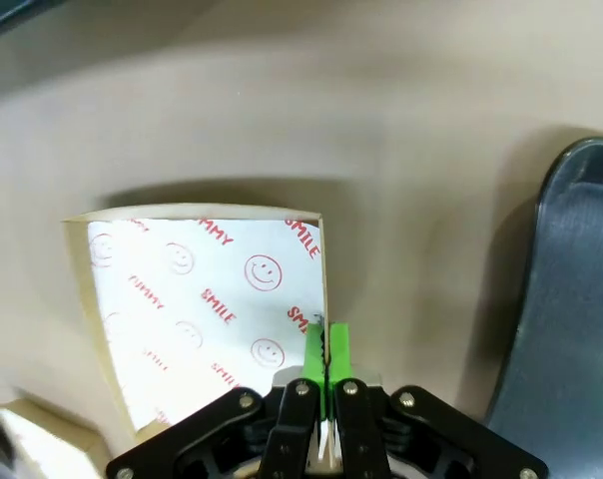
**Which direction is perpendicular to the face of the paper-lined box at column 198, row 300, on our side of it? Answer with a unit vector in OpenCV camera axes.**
x=-0.22, y=0.25, z=-0.94

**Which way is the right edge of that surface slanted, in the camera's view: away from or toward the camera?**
Toward.

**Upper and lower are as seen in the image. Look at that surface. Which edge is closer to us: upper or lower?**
The upper edge.

